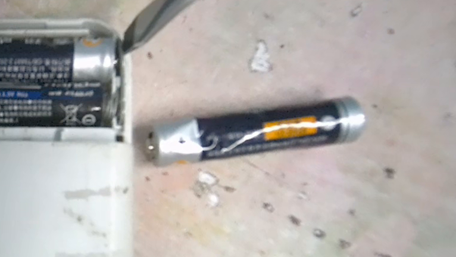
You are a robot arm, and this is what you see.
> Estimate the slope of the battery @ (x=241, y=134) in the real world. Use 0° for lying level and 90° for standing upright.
3°
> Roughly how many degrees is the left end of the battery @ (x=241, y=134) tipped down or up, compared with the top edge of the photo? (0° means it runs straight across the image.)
8° down
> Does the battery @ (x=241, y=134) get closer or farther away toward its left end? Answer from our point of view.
closer
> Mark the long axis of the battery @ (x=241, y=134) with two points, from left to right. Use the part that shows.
(x=145, y=149) and (x=364, y=117)
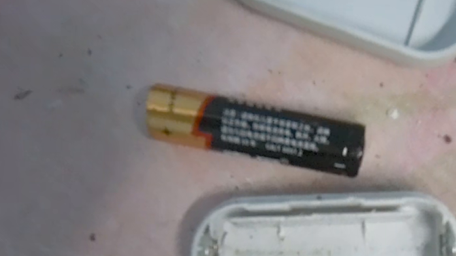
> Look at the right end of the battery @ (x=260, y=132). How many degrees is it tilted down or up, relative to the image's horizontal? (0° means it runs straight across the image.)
13° down
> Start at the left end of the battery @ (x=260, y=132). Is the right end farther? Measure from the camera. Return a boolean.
false
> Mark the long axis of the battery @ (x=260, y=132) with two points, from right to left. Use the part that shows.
(x=362, y=154) and (x=146, y=106)
